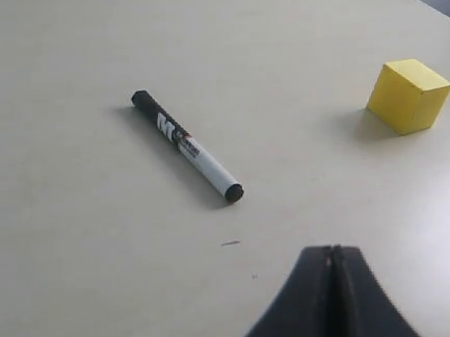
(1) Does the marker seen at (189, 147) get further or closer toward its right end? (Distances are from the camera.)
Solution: Closer.
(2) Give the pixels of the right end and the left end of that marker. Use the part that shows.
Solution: (240, 198) and (135, 93)
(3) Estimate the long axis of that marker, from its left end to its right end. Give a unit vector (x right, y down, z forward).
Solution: [0.59, 0.59, -0.55]
